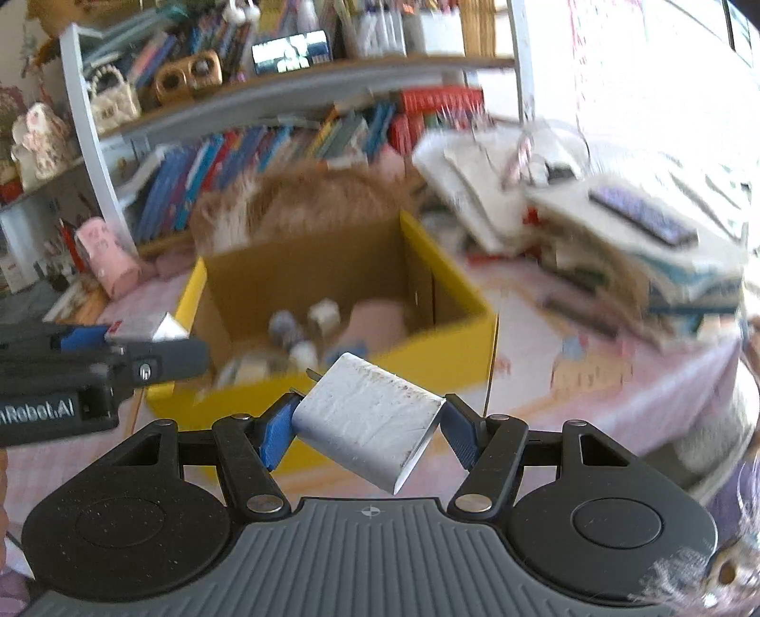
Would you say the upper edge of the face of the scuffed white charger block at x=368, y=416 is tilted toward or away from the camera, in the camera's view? away from the camera
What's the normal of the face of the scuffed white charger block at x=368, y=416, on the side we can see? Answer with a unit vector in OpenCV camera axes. (-0.06, -0.71, -0.70)
